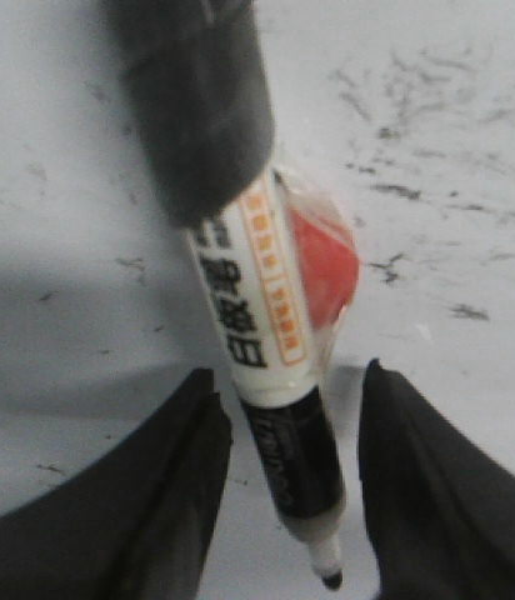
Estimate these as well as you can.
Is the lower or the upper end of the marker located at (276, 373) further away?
Lower.
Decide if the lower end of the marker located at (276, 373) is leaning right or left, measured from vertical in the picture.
Right.
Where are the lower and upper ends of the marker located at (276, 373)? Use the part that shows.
(332, 589) and (226, 180)
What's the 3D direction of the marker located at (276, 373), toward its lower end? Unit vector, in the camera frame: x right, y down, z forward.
(0.22, 0.84, 0.50)
